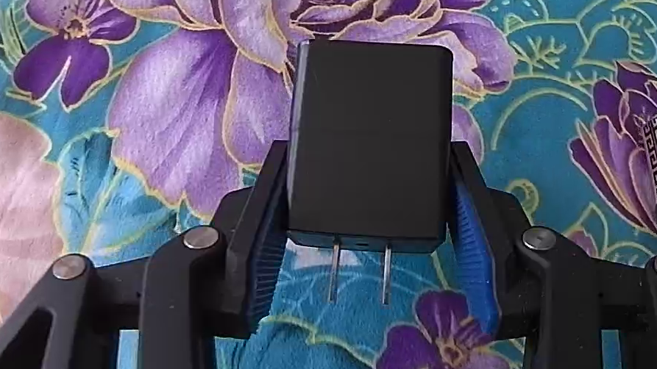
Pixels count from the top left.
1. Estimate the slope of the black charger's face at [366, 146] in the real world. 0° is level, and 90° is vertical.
9°
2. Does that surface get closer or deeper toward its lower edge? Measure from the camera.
closer
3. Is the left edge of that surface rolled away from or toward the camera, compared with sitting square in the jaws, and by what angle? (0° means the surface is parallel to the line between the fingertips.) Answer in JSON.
{"direction": "away", "degrees": 1}
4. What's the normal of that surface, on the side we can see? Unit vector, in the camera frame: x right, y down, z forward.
(-0.09, -0.16, -0.98)
